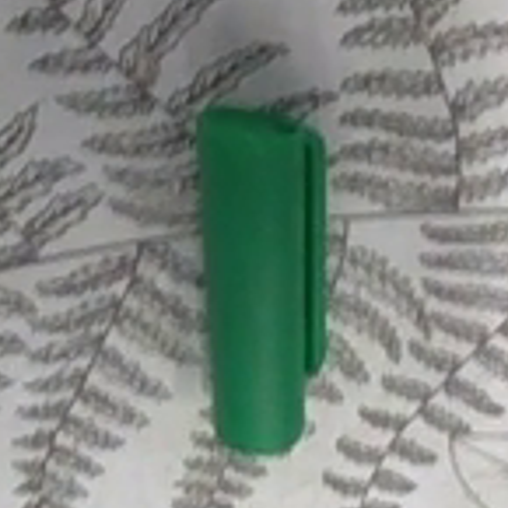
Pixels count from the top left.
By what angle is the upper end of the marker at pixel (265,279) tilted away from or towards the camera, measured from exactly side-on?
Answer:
Towards by 24°
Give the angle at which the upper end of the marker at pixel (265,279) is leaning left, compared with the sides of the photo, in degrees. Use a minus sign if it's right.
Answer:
-1
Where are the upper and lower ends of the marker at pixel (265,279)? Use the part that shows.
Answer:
(267,108) and (263,454)
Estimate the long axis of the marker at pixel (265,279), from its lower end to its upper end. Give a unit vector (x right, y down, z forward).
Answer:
x=0.01, y=-0.92, z=-0.38
